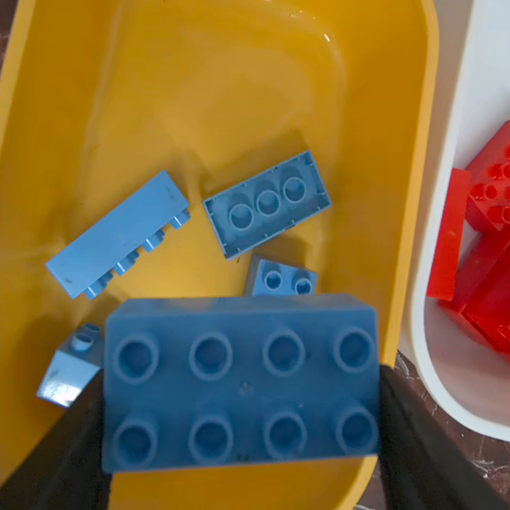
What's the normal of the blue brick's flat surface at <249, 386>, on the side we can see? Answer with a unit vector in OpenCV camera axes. (0.12, 0.02, -0.99)
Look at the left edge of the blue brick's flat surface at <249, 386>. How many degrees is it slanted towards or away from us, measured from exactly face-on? Towards us by 6 degrees
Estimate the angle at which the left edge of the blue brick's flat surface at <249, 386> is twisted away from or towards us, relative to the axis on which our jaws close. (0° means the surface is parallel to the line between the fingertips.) Towards us by 5 degrees
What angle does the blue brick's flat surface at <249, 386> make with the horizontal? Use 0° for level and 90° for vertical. 7 degrees
